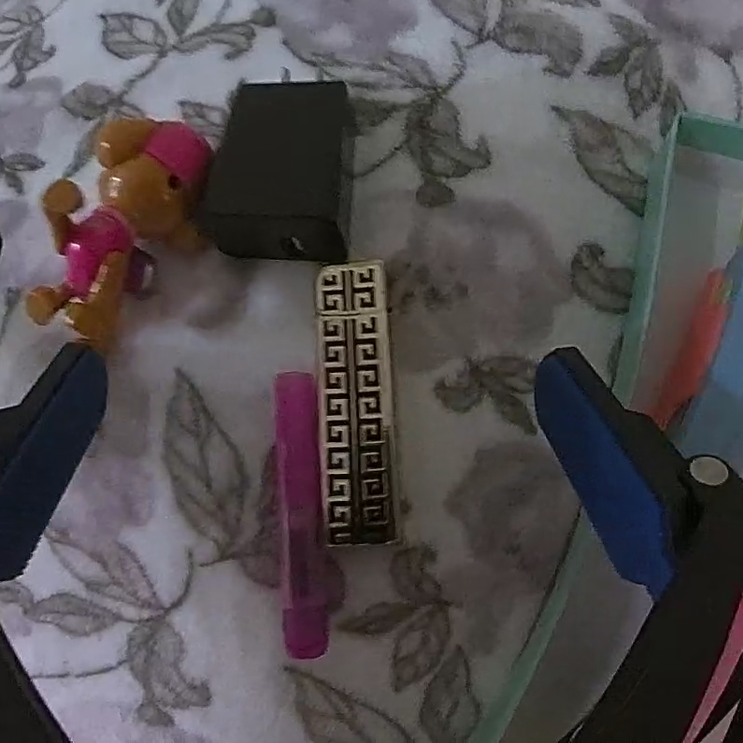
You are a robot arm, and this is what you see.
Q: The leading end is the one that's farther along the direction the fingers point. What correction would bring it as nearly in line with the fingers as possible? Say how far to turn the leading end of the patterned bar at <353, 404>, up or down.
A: turn it down by 47°
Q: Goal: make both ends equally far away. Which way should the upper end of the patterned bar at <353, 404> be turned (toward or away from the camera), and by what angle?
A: turn it toward the camera by 6°
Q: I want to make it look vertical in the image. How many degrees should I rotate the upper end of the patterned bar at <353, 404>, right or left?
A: turn it right by 1°
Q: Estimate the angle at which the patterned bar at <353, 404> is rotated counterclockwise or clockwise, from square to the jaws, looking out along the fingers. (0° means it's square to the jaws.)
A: counterclockwise by 1°
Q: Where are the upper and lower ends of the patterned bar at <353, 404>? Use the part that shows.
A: <349, 261> and <355, 546>
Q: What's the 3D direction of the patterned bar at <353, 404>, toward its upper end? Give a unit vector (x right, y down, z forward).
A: x=-0.04, y=-0.99, z=0.16
